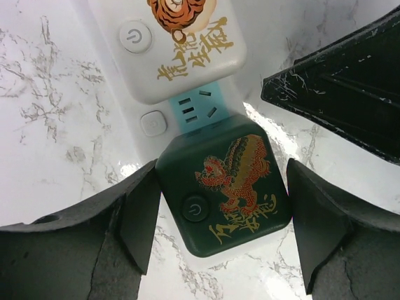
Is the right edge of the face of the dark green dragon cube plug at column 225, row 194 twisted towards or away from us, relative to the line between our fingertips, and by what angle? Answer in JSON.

{"direction": "away", "degrees": 4}

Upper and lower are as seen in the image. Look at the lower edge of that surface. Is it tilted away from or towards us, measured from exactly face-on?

Away.

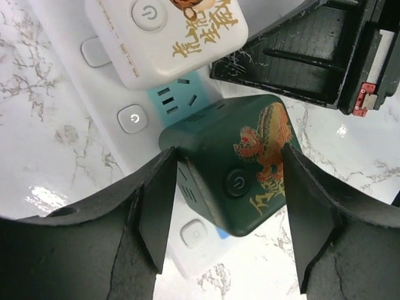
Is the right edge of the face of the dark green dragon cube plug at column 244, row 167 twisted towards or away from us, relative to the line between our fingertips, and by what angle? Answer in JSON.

{"direction": "away", "degrees": 25}

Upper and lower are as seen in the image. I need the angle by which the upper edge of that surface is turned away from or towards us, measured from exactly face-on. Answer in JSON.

{"direction": "towards", "degrees": 7}

